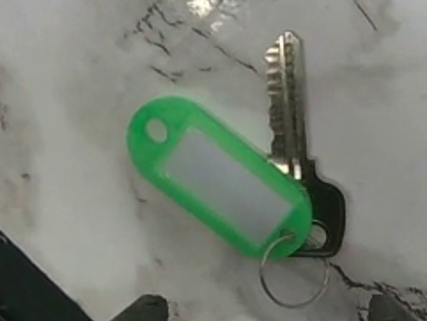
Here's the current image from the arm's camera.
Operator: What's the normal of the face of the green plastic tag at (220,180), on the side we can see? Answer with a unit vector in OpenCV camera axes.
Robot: x=-0.25, y=0.30, z=-0.92
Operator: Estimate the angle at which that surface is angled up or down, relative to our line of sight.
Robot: 20 degrees down
